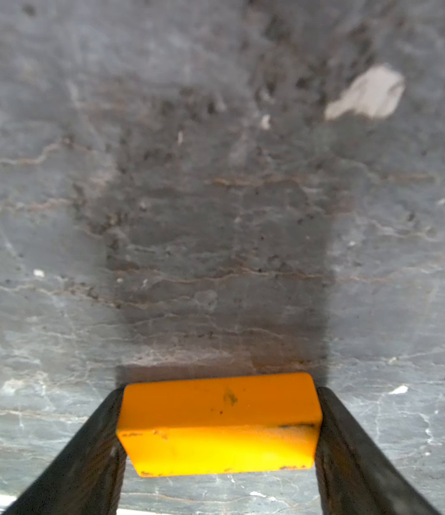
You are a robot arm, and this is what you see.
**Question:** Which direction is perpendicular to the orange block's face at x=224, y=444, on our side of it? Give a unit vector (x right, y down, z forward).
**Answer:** x=0.01, y=0.55, z=-0.84

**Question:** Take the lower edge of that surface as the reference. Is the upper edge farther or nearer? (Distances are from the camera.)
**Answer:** nearer

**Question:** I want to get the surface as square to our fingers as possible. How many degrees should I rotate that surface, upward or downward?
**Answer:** turn it 4 degrees up

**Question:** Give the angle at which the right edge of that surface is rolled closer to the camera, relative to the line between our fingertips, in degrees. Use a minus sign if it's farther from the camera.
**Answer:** 0

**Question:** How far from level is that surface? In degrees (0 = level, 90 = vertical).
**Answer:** 3 degrees

